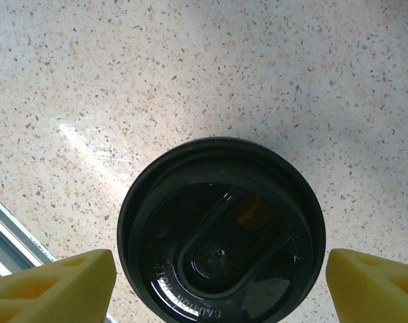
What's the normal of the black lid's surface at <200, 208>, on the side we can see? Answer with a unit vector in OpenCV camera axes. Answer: [-0.09, 0.12, -0.99]
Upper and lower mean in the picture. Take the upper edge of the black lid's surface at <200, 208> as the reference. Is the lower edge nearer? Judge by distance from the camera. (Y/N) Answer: N
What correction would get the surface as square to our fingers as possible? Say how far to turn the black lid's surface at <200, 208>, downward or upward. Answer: Turn it 19° down.
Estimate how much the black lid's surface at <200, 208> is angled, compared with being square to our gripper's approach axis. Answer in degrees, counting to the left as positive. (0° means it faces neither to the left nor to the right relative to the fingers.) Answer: 2
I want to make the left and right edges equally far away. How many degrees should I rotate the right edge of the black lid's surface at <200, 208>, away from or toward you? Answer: Turn it 6° away from me.
